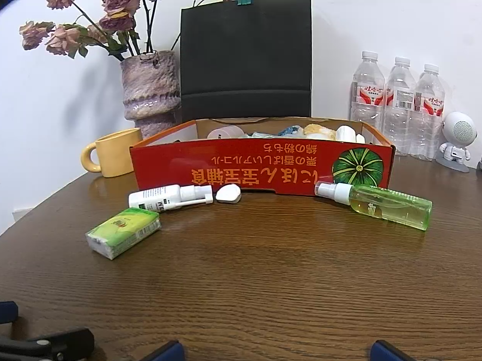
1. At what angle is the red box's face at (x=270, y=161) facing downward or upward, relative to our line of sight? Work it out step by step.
Normal (right, down, forward): [-0.23, 0.39, -0.89]
Result: 19° downward
